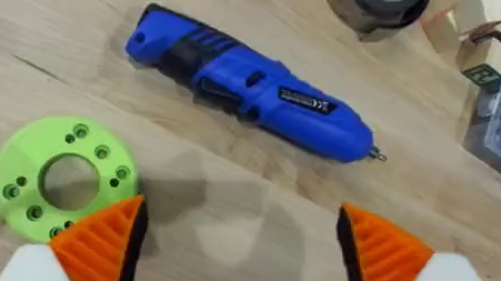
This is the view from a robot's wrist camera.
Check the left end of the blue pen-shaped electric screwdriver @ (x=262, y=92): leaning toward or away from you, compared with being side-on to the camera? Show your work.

Ends: left (x=135, y=23); right (x=384, y=160)
Axis, right to left (right, down, forward): [-0.87, -0.45, -0.22]
Result: Toward me

